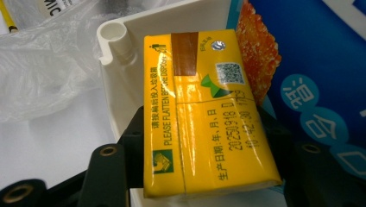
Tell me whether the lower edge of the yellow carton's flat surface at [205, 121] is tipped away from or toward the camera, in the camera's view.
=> Toward
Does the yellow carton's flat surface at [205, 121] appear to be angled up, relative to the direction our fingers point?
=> Yes
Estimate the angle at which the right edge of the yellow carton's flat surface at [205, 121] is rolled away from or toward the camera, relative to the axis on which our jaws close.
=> 5 degrees toward
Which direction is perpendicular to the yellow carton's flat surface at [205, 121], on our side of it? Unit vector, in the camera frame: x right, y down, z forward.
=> x=-0.07, y=-0.42, z=-0.91
